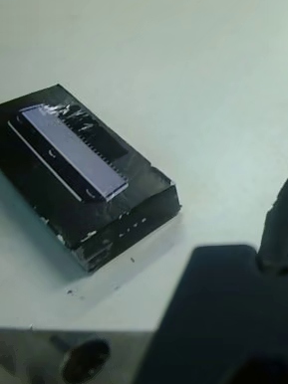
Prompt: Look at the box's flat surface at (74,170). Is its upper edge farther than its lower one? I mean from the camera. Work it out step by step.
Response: Normal (right, down, forward): [-0.18, -0.60, -0.78]
Result: Yes

